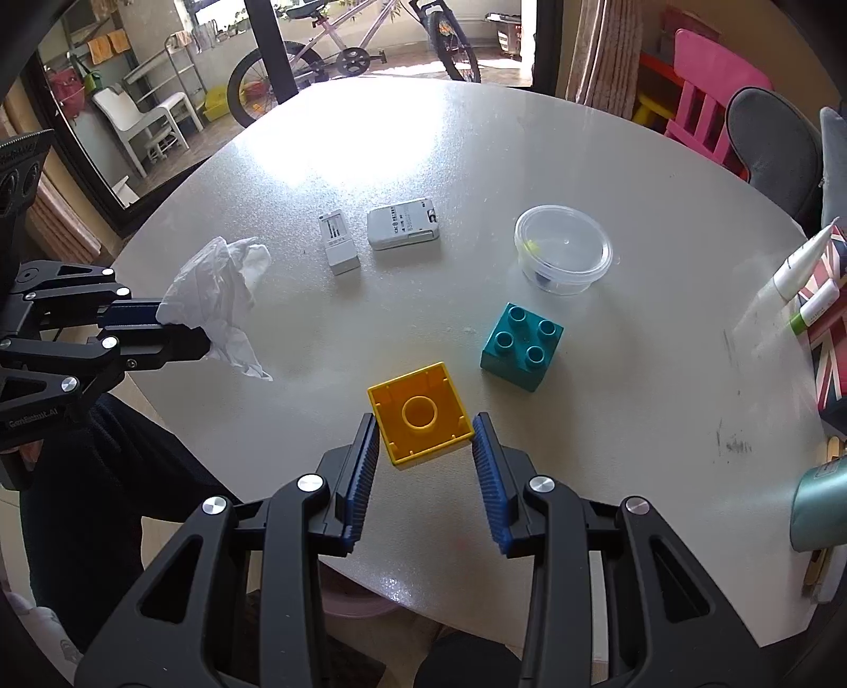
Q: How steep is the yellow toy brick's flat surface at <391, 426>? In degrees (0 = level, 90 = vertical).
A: 4°.
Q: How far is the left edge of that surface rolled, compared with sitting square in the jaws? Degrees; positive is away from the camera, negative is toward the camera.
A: 4
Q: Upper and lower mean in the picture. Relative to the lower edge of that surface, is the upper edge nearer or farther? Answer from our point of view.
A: Farther.
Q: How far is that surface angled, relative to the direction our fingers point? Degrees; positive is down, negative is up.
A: -38
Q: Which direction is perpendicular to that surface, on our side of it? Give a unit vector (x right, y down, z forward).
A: [-0.06, -0.39, -0.92]
